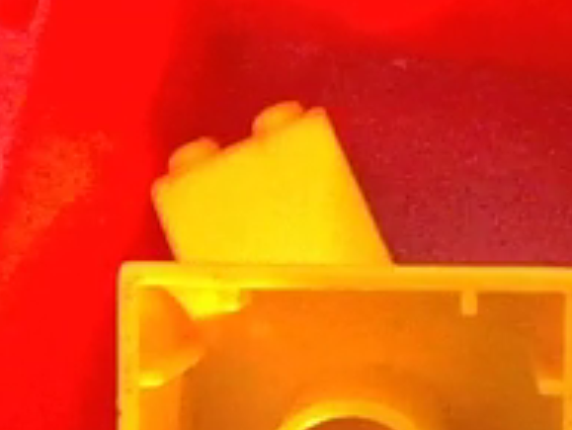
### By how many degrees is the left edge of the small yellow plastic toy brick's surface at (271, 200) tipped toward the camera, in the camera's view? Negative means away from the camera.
-5

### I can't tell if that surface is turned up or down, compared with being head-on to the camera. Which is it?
Up.

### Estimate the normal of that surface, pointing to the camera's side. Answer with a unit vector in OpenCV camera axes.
(-0.07, -0.20, -0.98)

